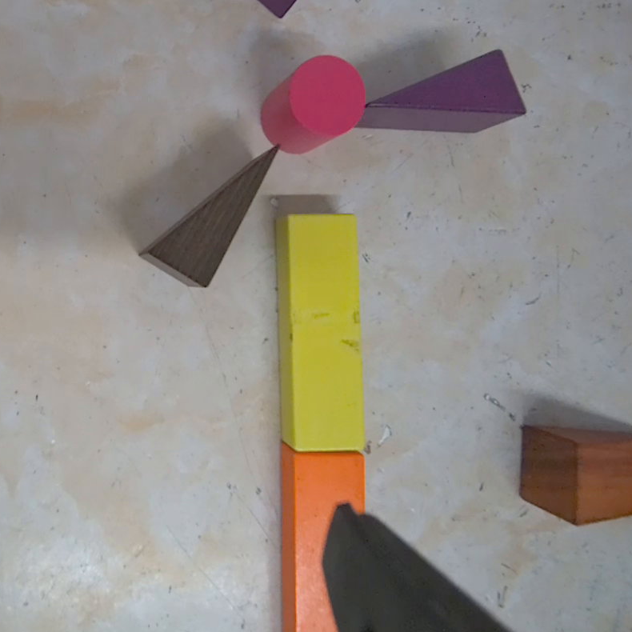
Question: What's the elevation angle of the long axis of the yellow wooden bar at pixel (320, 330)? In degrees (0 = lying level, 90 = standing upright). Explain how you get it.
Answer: Ends: upper (313, 214); lower (327, 454)
Axis, lower to upper (right, down, forward): x=-0.03, y=-1.00, z=-0.09
Up: x=0.43, y=0.07, z=-0.90
Result: 0 degrees.

